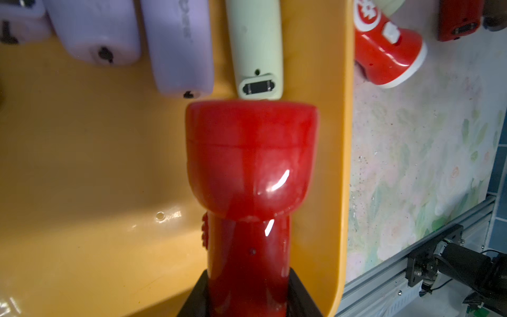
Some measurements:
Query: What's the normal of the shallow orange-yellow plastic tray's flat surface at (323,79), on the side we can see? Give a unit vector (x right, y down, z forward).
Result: (-0.80, 0.20, -0.56)
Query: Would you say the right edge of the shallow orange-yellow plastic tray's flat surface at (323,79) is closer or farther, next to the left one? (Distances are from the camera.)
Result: Closer.
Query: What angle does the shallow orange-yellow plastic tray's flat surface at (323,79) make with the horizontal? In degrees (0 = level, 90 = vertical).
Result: 80 deg.
